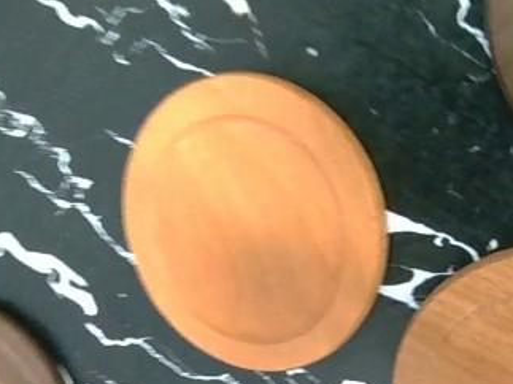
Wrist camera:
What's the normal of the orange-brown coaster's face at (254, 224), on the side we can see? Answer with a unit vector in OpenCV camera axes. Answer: (-0.48, 0.16, -0.86)
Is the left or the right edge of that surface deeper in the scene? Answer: Left.
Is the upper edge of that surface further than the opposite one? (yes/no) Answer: No.
